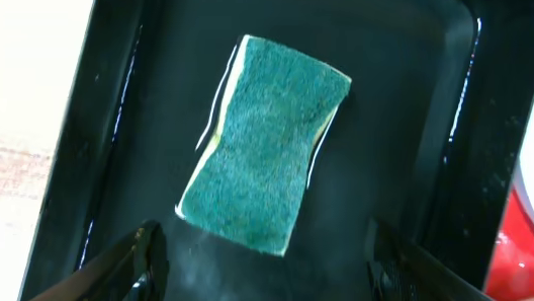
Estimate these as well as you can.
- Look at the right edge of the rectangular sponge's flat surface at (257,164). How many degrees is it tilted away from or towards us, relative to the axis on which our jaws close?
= Away from us by 2°.
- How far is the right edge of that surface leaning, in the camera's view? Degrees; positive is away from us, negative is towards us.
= 0
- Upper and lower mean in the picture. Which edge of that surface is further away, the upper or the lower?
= The lower edge.
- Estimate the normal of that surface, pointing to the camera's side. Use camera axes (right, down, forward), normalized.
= (0.03, 0.10, -0.99)
